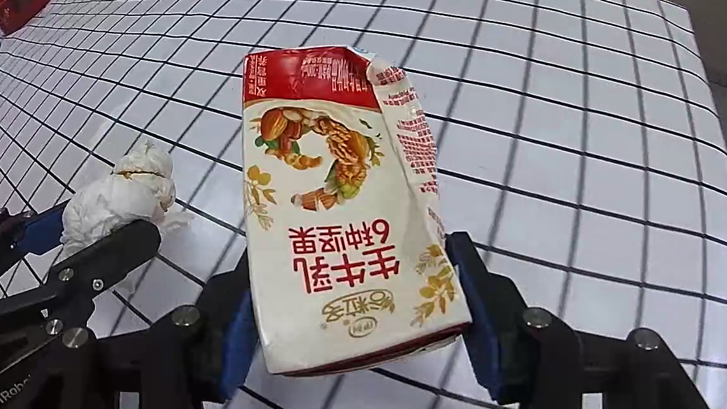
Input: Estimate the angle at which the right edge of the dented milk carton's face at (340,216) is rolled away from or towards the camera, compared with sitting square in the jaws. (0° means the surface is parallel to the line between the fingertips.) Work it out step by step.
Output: Normal (right, down, forward): (0.08, -0.41, -0.91)
Line between the fingertips: (1.00, 0.00, 0.02)
Result: 4° away
